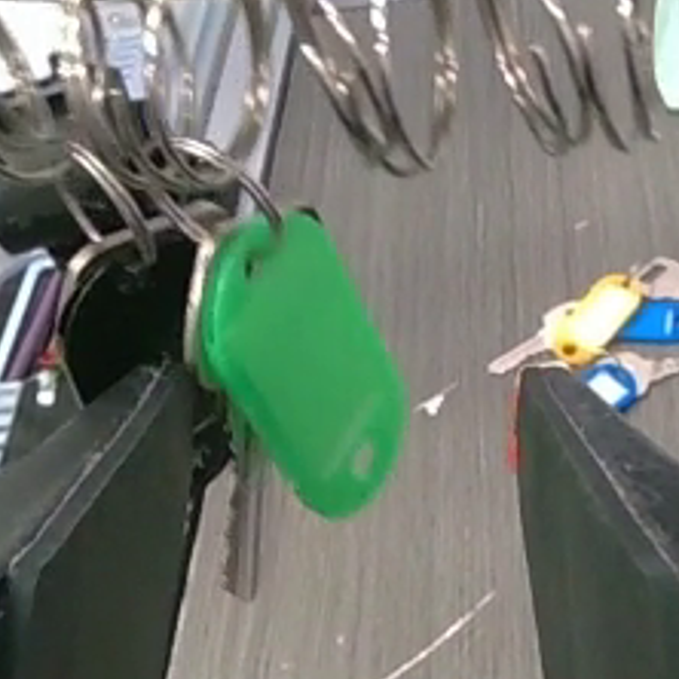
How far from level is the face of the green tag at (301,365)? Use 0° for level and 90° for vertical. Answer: 79 degrees
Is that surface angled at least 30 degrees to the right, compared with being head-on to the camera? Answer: Yes
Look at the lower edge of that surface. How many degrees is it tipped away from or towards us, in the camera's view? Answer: 6 degrees away from us
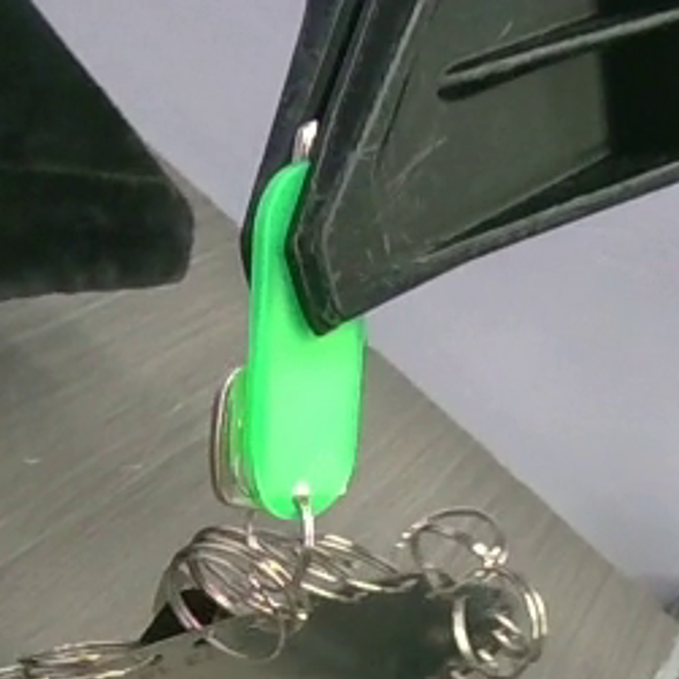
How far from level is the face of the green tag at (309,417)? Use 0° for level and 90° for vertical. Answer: 52 degrees
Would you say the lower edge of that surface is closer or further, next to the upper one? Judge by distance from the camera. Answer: Further
